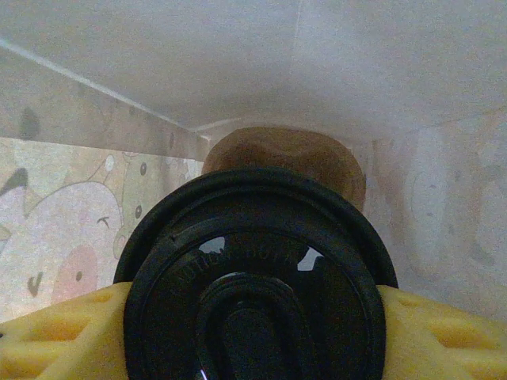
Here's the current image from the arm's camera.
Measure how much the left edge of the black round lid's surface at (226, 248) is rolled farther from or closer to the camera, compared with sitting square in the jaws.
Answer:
0°.
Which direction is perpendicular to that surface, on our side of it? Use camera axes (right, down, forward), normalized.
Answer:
[0.00, 0.01, -1.00]
